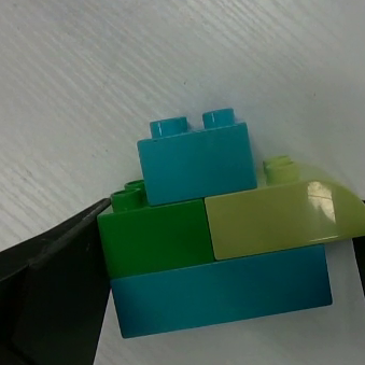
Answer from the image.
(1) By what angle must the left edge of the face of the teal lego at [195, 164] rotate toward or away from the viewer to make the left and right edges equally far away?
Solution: turn it toward the viewer by 6°
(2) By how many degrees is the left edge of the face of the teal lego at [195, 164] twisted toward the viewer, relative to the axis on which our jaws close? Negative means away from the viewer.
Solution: 0
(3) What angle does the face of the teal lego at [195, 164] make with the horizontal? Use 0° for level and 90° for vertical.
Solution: 2°
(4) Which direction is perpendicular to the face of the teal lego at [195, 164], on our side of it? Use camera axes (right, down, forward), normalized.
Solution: (-0.14, 0.14, -0.98)
